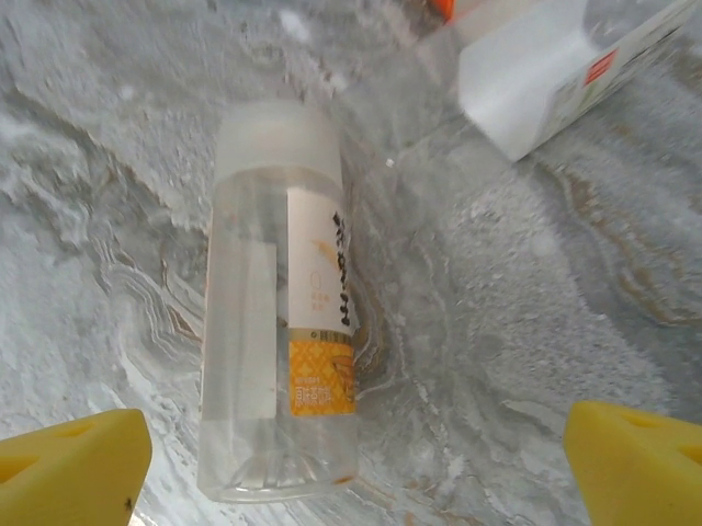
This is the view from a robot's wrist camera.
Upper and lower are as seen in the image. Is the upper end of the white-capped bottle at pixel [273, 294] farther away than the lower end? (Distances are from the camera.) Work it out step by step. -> Ends: upper [276, 101]; lower [271, 500]
Axis, lower to upper (right, down, forward): x=-0.05, y=-0.93, z=0.37
Result: Yes
